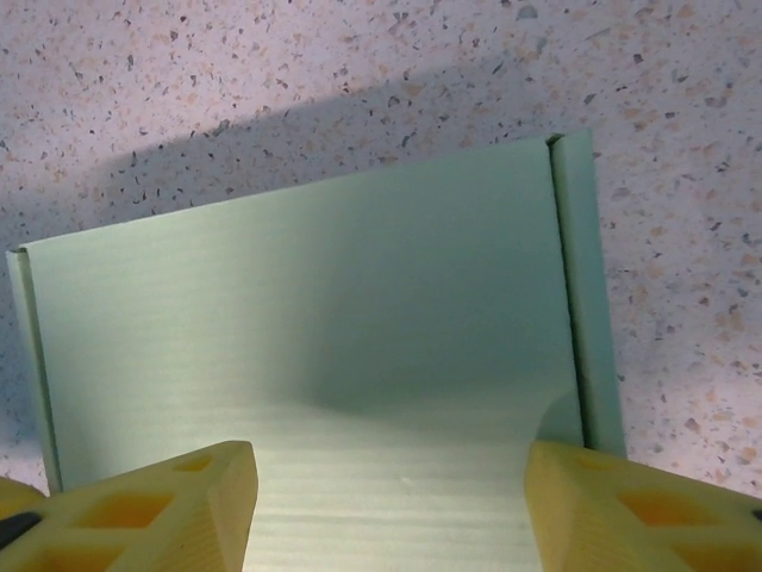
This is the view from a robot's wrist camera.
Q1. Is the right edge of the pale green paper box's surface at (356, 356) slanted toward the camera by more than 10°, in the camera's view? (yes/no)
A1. Yes

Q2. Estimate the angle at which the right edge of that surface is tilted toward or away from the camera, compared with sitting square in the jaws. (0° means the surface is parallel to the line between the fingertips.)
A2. 15° toward

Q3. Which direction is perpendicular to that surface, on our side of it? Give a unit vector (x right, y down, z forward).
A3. [-0.27, 0.03, -0.96]

